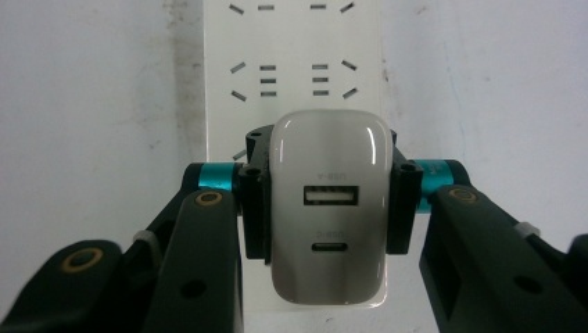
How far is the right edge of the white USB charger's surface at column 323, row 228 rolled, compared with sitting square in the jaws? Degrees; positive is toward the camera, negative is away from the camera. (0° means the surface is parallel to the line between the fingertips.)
2
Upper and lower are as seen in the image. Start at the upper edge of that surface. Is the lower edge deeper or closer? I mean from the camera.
Deeper
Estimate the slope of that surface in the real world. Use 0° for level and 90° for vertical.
10 degrees
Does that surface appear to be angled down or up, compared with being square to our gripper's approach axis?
Up
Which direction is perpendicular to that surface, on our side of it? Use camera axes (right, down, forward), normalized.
[-0.03, 0.16, -0.99]
